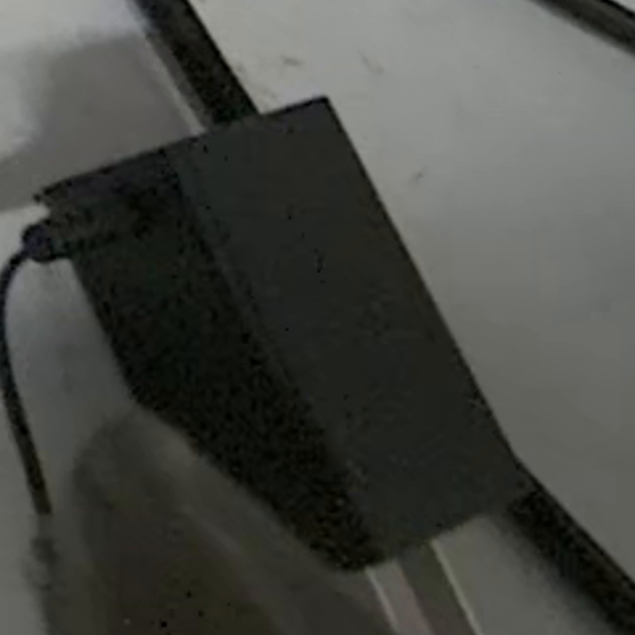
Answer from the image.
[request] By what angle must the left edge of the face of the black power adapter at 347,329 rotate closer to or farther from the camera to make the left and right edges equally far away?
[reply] Turn it 49° farther from the camera
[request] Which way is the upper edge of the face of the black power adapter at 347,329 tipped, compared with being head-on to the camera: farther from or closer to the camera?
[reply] Farther
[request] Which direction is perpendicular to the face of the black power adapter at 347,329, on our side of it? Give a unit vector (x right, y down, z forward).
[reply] [0.72, -0.25, -0.65]
